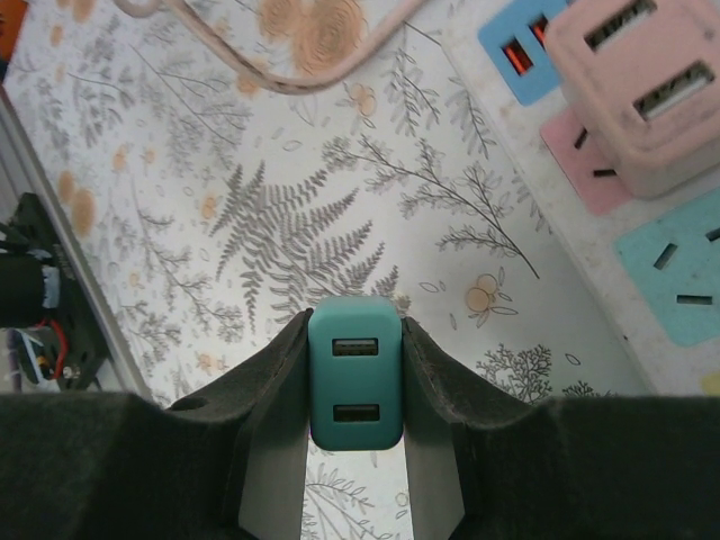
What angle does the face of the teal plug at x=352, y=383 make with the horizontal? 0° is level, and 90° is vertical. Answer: 36°
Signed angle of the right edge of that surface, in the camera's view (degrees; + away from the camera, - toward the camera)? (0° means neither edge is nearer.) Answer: 1
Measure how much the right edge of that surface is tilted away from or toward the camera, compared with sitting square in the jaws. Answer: away by 2°
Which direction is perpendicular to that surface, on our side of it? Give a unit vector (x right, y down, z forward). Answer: x=0.03, y=0.01, z=-1.00
